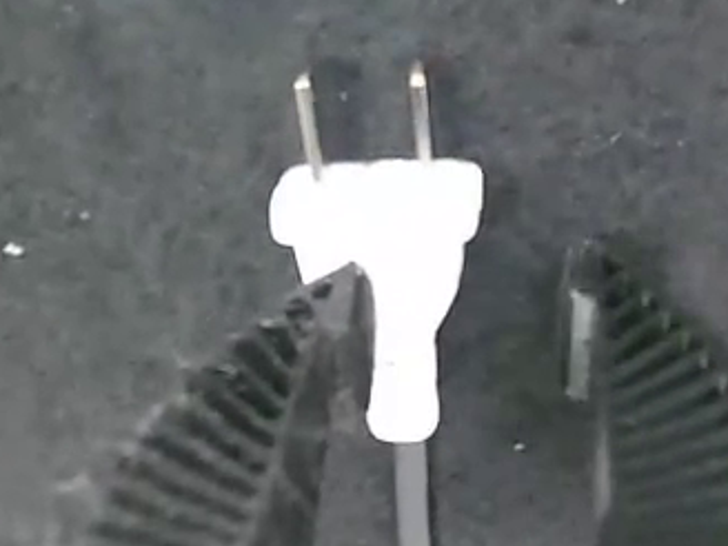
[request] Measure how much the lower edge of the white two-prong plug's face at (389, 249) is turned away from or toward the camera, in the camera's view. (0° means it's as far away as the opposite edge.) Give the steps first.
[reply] Normal (right, down, forward): (-0.12, 0.35, -0.93)
Result: away by 19 degrees
